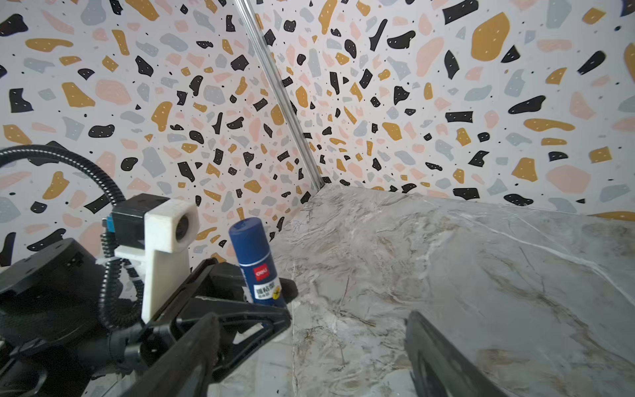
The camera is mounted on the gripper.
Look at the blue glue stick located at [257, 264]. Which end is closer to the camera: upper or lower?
upper
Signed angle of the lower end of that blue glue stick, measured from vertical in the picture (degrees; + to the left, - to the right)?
-17
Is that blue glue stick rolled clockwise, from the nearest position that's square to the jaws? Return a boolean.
false
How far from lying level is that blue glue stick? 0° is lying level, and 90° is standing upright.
73 deg
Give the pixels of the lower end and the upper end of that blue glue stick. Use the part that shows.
[273, 313] and [243, 219]
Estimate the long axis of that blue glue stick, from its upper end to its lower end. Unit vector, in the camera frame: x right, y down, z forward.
x=0.22, y=0.93, z=0.28
